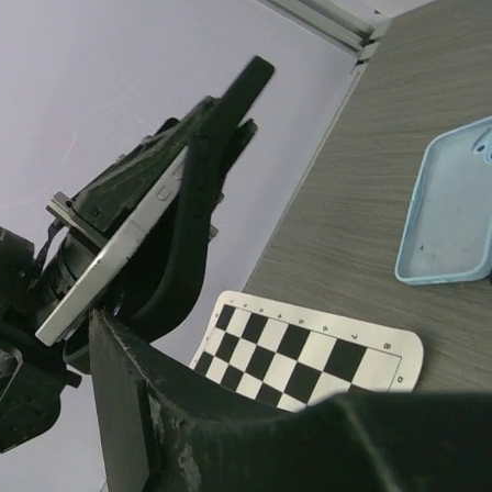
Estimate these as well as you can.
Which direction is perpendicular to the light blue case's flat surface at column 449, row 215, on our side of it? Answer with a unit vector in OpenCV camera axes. [-0.78, -0.41, -0.47]
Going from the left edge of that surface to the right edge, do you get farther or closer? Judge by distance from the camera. closer
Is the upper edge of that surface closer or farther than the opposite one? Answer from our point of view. farther
